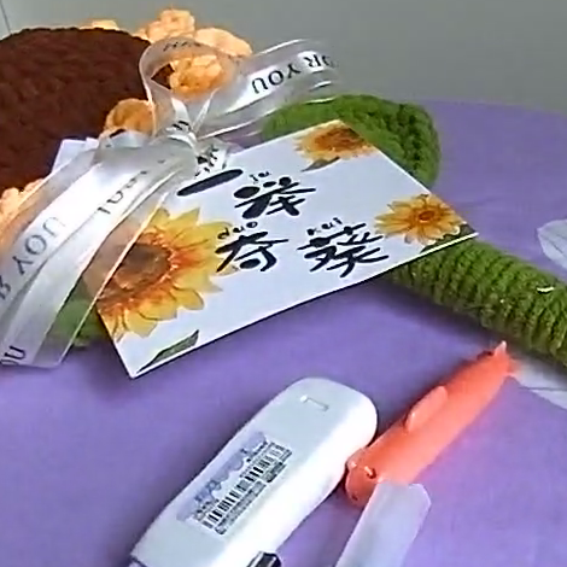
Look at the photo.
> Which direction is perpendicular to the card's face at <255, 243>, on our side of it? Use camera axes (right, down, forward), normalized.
[-0.14, -0.73, -0.66]
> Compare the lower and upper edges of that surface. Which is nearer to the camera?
Lower.
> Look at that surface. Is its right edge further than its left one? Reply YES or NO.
NO
